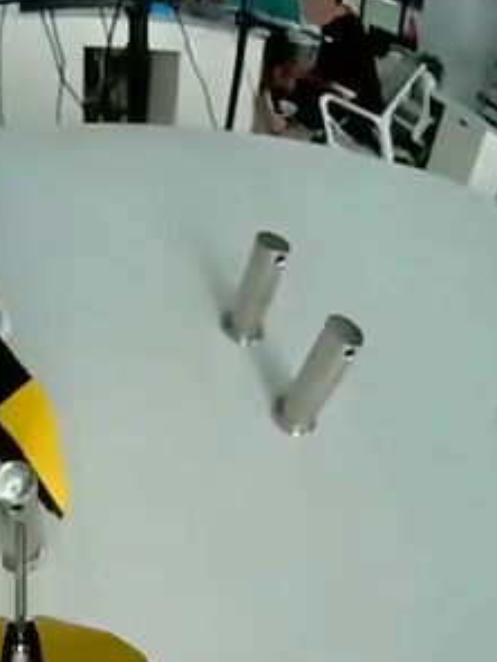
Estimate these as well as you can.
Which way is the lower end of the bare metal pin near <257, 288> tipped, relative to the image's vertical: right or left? left
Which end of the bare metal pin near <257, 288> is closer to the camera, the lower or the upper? upper
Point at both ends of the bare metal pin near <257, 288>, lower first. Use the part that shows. <236, 342> and <275, 234>
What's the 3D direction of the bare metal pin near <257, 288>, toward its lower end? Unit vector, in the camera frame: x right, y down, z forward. x=-0.33, y=0.73, z=0.61
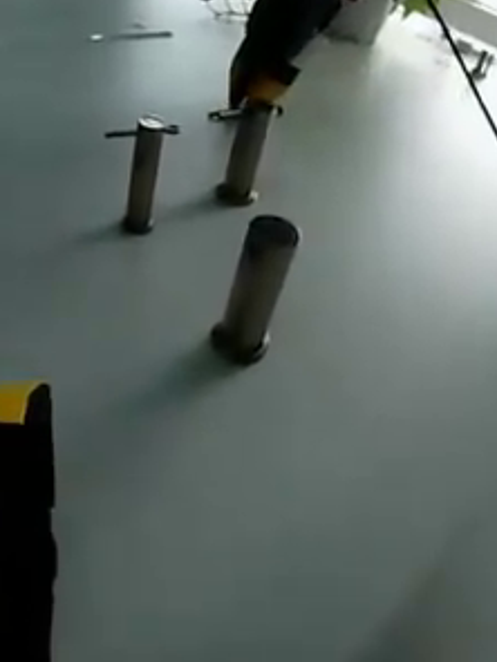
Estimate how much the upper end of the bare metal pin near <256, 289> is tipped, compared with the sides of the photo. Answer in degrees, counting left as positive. -18
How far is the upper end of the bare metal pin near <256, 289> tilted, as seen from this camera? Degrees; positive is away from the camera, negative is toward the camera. -44
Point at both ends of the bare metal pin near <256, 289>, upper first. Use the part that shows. <280, 217> and <232, 360>
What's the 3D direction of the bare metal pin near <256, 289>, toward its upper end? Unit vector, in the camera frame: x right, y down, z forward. x=0.22, y=-0.64, z=-0.74
